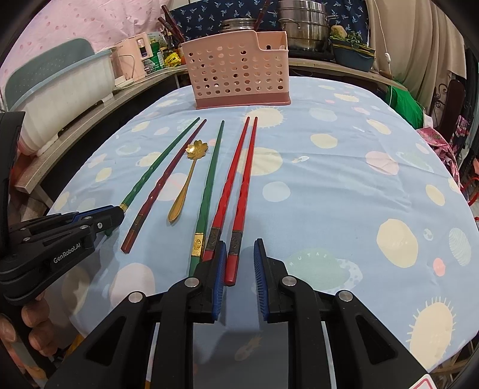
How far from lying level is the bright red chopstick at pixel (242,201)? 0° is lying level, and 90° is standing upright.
1 degree.
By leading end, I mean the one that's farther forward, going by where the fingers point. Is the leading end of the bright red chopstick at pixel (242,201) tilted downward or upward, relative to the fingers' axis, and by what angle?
Up by 35 degrees.
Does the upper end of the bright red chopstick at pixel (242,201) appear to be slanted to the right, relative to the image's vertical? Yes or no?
Yes.
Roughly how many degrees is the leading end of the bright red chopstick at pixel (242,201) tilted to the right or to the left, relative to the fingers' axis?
Right by 9 degrees.
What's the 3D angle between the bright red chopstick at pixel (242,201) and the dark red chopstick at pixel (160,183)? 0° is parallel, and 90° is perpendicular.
3 degrees.
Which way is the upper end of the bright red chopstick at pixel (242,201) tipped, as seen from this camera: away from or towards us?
Away.
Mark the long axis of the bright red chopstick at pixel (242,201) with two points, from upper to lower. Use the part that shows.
(256,117) and (228,286)
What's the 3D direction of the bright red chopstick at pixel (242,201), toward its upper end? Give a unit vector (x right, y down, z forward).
(0.13, -0.73, 0.67)
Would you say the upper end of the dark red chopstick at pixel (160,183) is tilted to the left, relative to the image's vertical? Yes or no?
No.
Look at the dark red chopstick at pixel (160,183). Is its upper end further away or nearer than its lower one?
Further away.
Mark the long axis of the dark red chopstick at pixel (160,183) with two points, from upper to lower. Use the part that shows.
(206,119) and (123,252)
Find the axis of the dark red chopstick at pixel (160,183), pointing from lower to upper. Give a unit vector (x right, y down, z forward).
(0.19, -0.73, 0.66)
